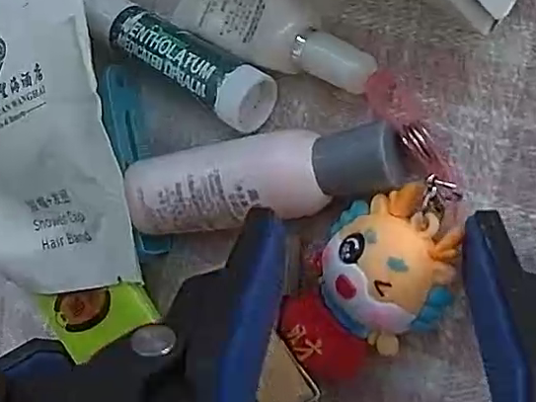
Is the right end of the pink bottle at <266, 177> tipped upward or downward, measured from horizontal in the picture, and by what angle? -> Up by 12 deg
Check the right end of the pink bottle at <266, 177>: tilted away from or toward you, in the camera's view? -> Toward
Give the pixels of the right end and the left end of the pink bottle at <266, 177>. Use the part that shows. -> <404, 145> and <127, 205>
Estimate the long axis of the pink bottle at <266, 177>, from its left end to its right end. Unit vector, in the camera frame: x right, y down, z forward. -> (0.89, -0.19, -0.42)
